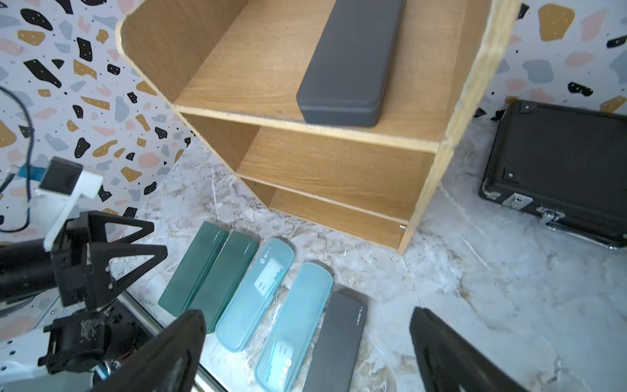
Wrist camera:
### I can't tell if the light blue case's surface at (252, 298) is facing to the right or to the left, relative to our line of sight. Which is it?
Left.

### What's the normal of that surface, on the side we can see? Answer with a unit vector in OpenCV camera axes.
(-0.21, -0.45, -0.87)

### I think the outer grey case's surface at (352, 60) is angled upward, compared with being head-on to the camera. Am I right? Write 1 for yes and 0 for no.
1

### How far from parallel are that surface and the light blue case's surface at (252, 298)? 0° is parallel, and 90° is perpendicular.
2°.

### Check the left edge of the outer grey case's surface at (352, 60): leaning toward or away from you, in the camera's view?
Away.

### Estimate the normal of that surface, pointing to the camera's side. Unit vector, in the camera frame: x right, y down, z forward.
(-0.23, -0.44, -0.87)

